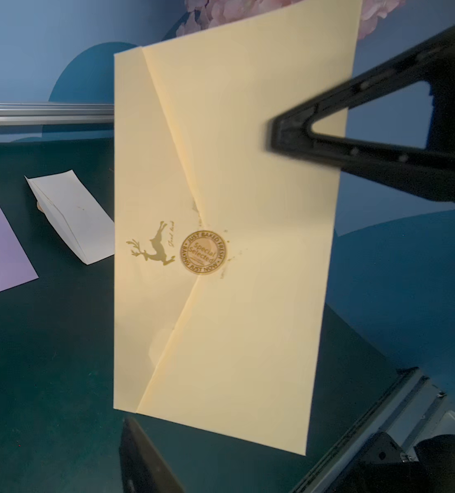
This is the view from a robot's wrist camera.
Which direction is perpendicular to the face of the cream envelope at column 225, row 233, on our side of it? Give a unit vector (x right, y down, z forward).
[0.15, 0.12, -0.98]
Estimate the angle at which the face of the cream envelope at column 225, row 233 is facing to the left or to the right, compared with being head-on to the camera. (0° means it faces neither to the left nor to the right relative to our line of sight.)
Right by 8 degrees
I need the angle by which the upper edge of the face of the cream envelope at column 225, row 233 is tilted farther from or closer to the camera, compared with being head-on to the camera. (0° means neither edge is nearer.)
Closer by 5 degrees
